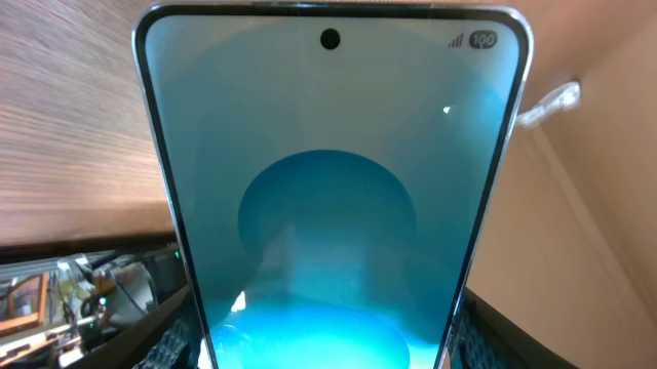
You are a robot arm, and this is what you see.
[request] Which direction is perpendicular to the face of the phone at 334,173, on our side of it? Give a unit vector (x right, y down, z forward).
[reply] [-0.02, 0.41, -0.91]
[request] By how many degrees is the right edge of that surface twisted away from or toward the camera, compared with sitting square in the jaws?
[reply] 1° toward the camera
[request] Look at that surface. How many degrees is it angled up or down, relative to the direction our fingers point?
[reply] 1° up
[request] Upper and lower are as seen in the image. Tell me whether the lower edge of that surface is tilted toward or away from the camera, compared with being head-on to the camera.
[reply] Away from the camera
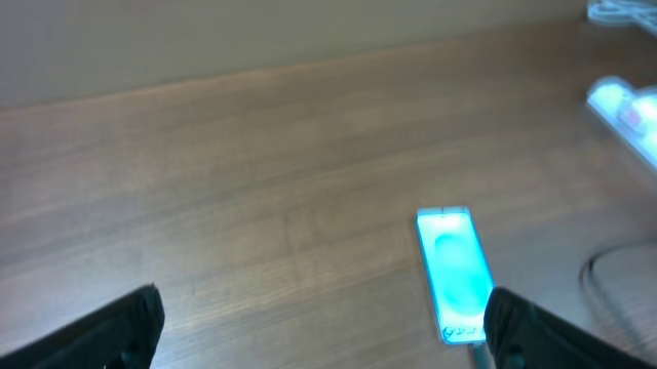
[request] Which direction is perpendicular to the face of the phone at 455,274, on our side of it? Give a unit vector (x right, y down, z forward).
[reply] [0.03, -0.50, -0.86]
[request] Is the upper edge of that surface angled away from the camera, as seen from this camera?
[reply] Yes
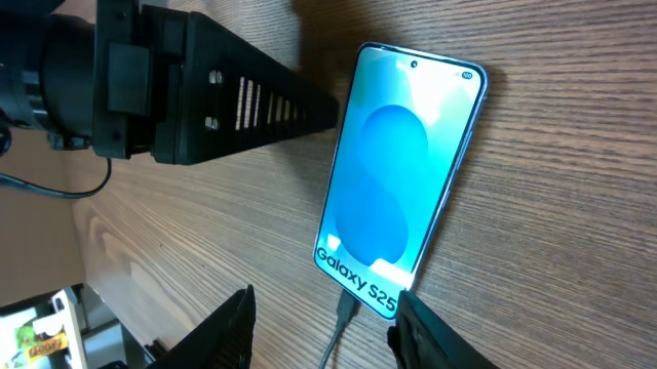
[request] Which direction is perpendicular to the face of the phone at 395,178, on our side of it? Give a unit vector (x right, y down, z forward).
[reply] [-0.63, 0.19, -0.75]
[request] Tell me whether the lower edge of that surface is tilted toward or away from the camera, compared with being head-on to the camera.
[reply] Away from the camera
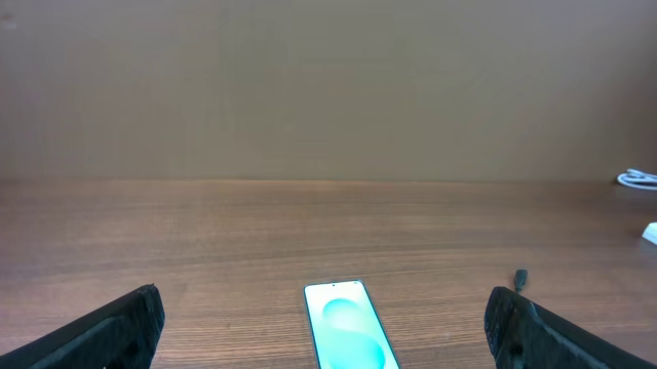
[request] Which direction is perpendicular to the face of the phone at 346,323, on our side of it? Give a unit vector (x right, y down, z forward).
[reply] [0.05, -0.90, -0.43]
